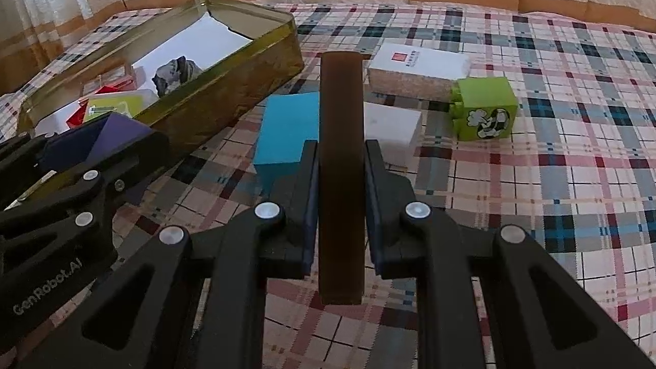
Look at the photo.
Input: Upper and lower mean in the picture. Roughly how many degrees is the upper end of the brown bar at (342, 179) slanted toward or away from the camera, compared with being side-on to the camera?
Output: 3 degrees away
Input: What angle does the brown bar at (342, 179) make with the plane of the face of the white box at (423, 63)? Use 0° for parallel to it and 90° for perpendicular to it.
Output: 31 degrees
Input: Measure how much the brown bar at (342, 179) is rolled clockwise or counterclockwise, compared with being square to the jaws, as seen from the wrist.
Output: 0 degrees
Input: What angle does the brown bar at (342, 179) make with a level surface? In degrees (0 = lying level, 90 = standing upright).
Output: 33 degrees
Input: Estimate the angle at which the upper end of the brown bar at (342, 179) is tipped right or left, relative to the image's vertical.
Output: 0 degrees
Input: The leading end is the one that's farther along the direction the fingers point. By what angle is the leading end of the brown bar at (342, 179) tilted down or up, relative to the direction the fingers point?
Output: 52 degrees up
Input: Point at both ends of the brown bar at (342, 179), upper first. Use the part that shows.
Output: (342, 51) and (342, 304)
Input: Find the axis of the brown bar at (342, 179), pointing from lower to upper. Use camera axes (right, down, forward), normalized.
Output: [0.01, -1.00, 0.03]
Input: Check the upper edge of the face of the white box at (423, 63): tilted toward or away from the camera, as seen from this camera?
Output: Away
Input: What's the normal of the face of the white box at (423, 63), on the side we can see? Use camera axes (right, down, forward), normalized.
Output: [-0.16, -0.54, -0.83]
